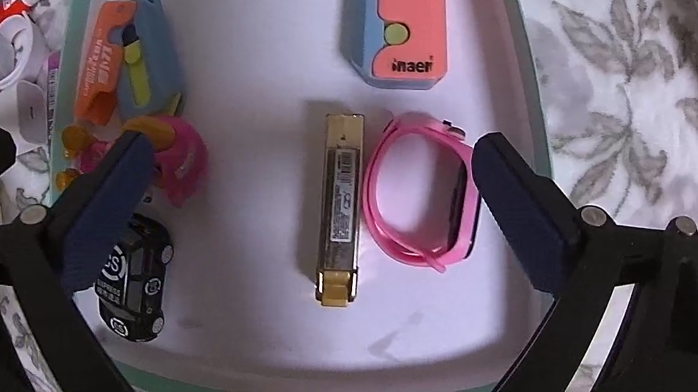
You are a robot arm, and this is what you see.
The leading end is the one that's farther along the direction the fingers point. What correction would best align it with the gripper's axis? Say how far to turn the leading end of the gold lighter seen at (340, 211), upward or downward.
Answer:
turn it 53° down
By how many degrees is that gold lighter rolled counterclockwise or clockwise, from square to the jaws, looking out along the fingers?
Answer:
3° CW
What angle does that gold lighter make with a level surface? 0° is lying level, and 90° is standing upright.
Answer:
1°
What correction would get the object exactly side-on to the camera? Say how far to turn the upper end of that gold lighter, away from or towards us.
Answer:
turn it 7° away from us
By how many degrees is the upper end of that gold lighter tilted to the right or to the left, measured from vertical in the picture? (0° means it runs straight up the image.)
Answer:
3° right
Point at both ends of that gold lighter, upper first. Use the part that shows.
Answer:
(344, 113) and (335, 308)
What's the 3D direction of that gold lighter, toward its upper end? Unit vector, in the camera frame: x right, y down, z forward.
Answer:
x=0.03, y=-1.00, z=-0.07
